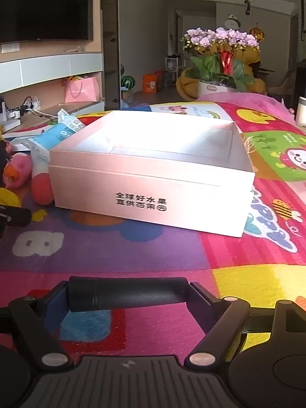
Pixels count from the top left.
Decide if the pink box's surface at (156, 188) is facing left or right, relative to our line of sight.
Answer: Left
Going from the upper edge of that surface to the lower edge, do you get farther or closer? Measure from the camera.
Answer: Farther
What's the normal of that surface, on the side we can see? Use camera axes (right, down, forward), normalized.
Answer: (-0.22, 0.47, -0.85)
